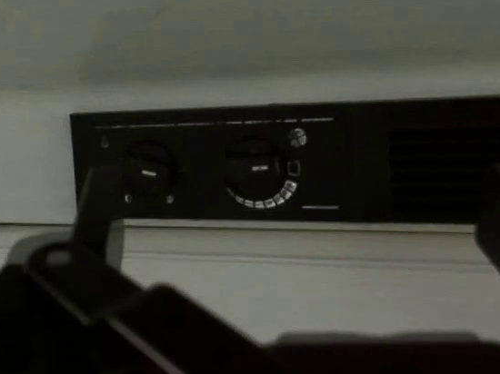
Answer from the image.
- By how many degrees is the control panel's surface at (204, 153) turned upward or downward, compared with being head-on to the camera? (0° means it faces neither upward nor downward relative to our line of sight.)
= downward by 7°
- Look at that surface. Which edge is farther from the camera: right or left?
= the left edge
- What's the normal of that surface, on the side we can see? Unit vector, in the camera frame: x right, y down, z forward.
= [-0.24, 0.17, -0.96]
